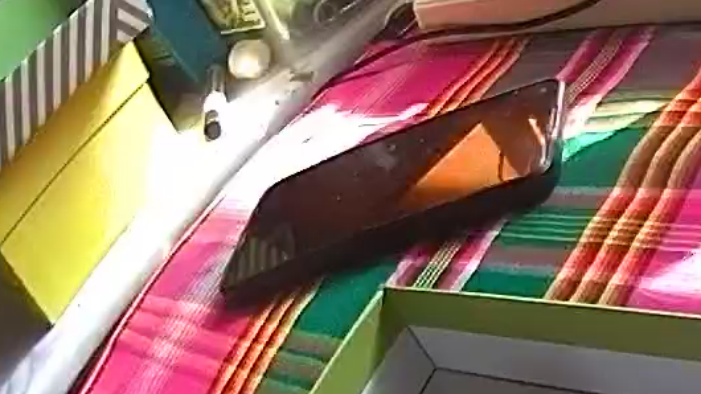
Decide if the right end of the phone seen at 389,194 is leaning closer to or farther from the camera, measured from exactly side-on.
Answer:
Closer to the camera.
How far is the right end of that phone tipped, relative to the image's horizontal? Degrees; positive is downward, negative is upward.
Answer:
-23
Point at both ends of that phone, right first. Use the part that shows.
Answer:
575,122 and 211,279
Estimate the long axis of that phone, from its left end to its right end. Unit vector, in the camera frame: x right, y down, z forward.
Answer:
[0.85, -0.33, -0.41]
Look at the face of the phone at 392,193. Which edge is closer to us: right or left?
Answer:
The right edge.
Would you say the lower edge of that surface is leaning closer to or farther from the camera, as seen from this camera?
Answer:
Closer to the camera.
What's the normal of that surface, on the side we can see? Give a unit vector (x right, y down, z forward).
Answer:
[-0.50, -0.75, -0.43]
